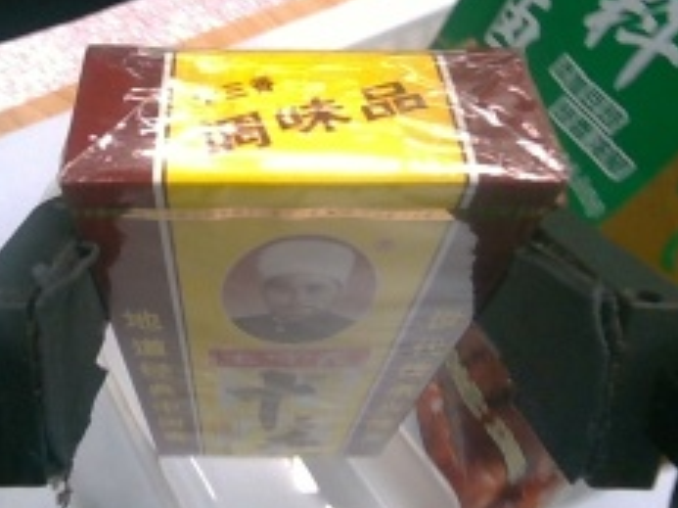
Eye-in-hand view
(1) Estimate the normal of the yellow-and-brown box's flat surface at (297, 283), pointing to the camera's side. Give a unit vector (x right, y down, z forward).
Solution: (0.09, 0.82, -0.57)
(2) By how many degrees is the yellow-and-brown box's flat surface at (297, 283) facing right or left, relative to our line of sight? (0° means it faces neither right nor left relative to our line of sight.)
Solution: right by 6 degrees
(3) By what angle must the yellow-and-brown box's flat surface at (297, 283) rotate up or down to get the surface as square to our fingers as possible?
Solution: turn it up by 32 degrees
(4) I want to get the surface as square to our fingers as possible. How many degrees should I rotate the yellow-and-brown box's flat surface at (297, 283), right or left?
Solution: 0 degrees
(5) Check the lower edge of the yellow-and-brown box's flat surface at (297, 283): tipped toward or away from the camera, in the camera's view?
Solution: away
